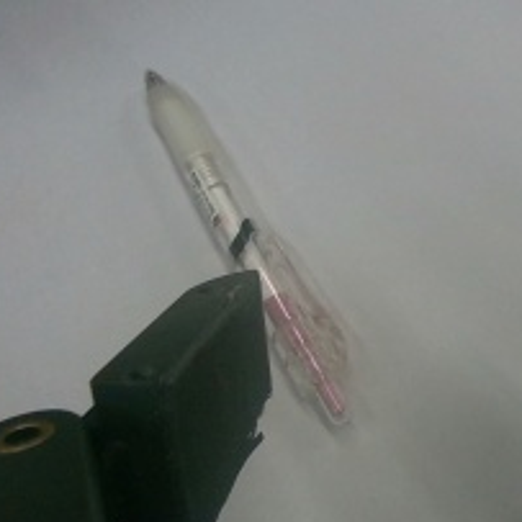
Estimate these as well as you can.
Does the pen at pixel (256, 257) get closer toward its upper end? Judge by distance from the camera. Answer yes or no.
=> no
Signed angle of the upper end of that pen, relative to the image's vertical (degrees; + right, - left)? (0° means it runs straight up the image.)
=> -31
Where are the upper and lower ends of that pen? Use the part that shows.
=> (148, 73) and (351, 416)
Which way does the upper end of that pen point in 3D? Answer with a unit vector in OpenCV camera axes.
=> [-0.38, -0.67, 0.64]
